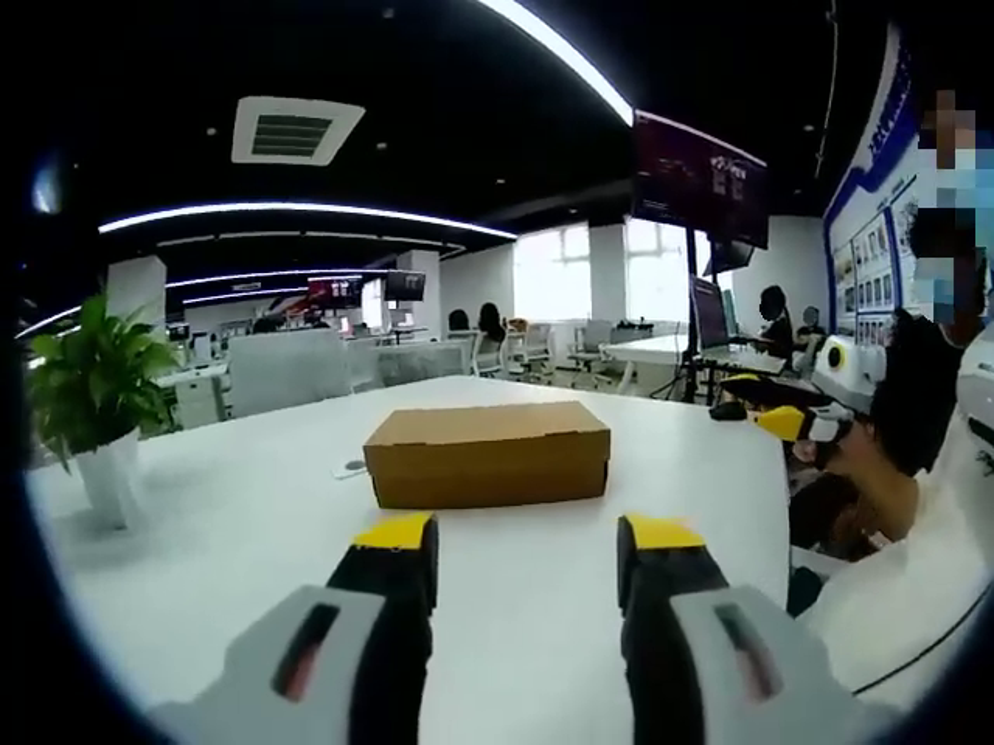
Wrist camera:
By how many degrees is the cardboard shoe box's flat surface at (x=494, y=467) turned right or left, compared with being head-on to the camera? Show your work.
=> Normal (right, down, forward): x=0.04, y=0.22, z=-0.98
Result: right by 2 degrees
